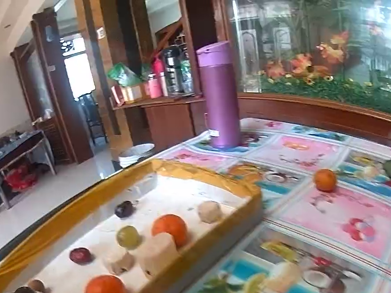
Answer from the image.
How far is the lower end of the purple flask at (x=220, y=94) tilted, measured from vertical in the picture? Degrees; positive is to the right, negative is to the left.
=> 7
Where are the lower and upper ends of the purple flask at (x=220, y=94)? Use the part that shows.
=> (x=226, y=148) and (x=213, y=42)
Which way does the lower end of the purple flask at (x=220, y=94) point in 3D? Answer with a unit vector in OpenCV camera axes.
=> x=0.15, y=0.95, z=0.27
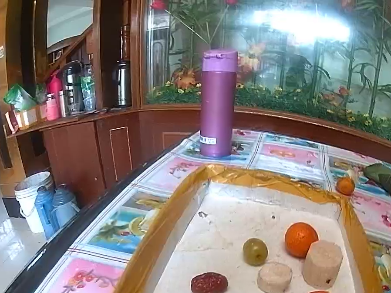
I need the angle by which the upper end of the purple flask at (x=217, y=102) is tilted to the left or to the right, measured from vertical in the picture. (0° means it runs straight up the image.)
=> 4° to the right
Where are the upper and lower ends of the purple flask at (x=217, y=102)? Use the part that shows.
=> (x=222, y=49) and (x=213, y=157)
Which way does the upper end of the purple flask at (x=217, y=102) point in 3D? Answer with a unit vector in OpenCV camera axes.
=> x=0.02, y=-0.97, z=-0.26
